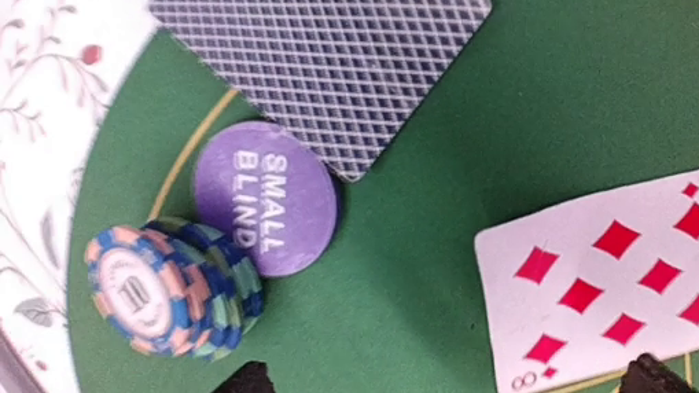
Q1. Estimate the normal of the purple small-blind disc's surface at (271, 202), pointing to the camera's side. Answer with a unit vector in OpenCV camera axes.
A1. [-0.25, 0.22, -0.94]

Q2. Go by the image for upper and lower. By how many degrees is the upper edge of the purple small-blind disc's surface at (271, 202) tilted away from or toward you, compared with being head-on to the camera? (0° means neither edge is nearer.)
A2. toward me by 15 degrees

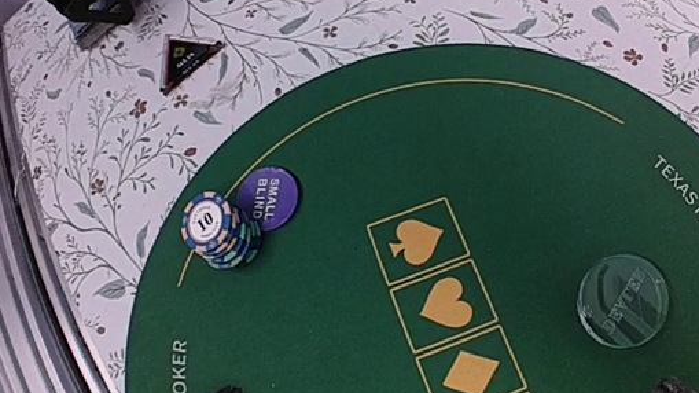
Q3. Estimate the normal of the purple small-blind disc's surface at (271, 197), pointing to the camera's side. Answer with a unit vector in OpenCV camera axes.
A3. [-0.21, -0.35, -0.91]

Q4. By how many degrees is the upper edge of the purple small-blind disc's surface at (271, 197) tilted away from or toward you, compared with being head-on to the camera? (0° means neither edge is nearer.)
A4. away from me by 22 degrees

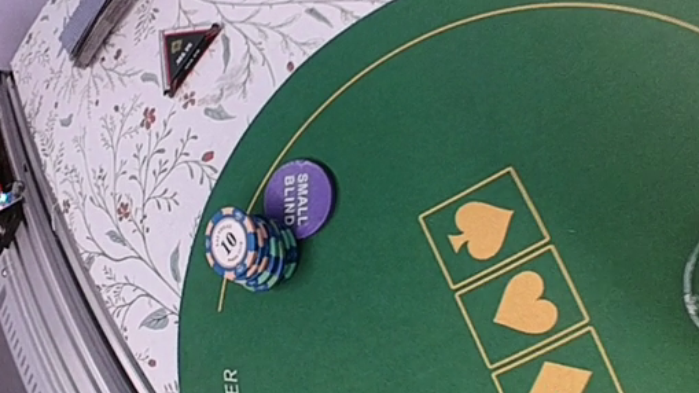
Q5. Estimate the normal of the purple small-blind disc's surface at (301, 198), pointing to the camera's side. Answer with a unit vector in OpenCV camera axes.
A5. [-0.40, -0.17, -0.90]

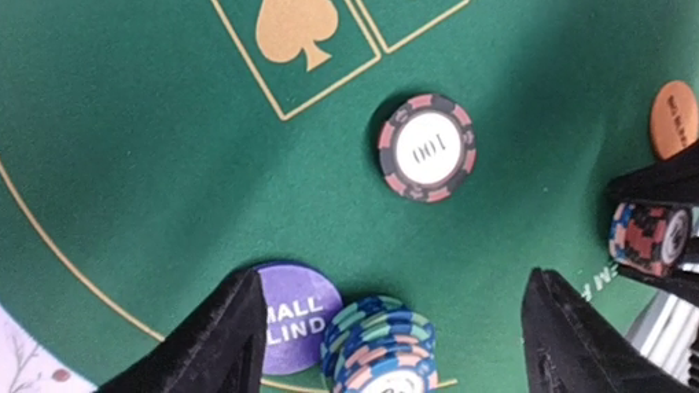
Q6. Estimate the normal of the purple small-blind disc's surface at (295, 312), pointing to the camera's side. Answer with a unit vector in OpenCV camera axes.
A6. [0.30, 0.21, -0.93]

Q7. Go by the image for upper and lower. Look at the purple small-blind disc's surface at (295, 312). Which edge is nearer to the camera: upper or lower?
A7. the upper edge

